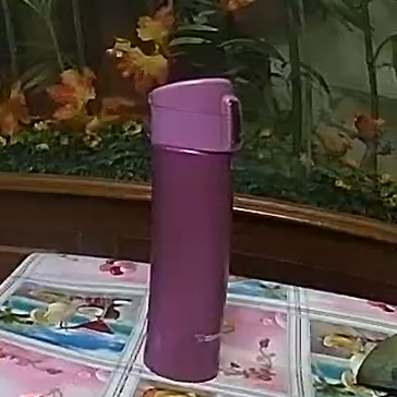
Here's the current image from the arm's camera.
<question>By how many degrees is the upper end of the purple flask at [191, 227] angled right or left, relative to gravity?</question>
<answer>3 deg left</answer>
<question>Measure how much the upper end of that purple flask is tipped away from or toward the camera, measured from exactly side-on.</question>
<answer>13 deg toward the camera</answer>
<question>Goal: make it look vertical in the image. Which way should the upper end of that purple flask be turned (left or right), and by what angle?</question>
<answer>turn it 2 deg left</answer>
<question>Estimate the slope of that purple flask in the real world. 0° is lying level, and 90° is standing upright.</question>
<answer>87 deg</answer>
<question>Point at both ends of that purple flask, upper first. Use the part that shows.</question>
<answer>[190, 74] and [177, 381]</answer>
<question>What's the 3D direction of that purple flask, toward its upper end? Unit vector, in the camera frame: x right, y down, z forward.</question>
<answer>x=0.08, y=-0.98, z=-0.18</answer>
